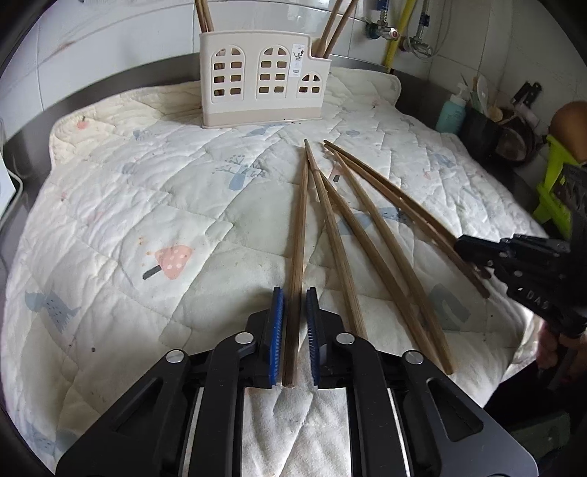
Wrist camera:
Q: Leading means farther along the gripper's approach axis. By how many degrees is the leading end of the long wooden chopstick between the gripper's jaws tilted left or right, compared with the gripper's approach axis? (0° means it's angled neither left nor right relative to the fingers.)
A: Right by 5 degrees.
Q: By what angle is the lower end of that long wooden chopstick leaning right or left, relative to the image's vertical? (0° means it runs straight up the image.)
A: Left by 4 degrees.
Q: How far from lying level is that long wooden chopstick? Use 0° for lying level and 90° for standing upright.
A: 1 degree.
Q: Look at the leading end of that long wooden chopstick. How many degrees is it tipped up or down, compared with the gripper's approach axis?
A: Up by 34 degrees.
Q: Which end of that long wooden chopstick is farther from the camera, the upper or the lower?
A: Upper.
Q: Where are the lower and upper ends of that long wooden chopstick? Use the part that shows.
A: (x=287, y=387) and (x=305, y=157)
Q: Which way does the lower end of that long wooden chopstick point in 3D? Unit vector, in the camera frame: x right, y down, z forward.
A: x=-0.08, y=0.76, z=-0.65
